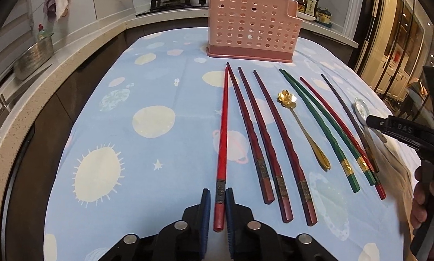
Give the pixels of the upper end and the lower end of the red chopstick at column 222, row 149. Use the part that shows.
column 226, row 66 and column 217, row 231
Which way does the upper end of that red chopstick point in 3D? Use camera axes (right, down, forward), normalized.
(0.06, -0.73, 0.68)
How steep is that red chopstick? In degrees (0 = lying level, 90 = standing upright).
0°
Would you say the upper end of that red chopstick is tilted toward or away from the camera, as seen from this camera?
away
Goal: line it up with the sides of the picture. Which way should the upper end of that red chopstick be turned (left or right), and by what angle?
turn it left by 3°
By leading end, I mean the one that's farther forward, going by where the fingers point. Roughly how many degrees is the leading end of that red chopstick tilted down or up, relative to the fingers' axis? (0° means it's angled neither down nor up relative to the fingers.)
up by 38°
